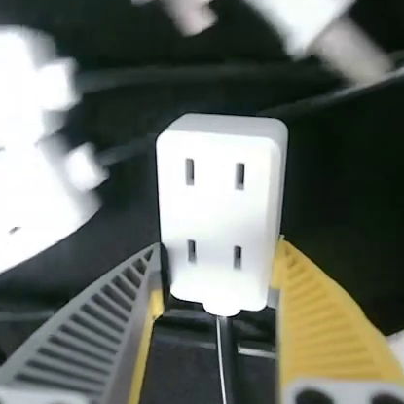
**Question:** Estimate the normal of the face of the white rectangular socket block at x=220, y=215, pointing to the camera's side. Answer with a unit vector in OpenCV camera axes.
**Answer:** (-0.22, 0.41, -0.89)

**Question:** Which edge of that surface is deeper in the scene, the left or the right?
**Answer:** The left edge.

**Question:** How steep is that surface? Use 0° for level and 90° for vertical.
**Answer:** 9°.

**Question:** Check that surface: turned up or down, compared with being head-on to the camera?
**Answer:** Down.

